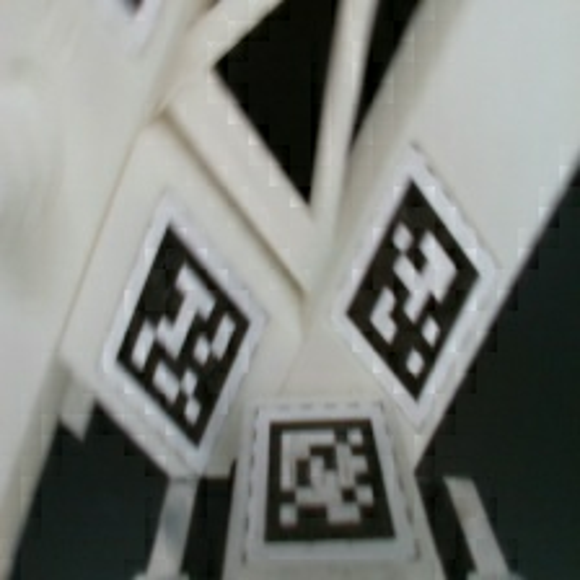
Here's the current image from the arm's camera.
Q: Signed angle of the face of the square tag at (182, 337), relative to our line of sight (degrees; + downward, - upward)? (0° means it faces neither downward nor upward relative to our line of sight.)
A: 20
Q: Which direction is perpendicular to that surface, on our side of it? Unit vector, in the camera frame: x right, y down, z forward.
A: [0.07, 0.27, -0.96]
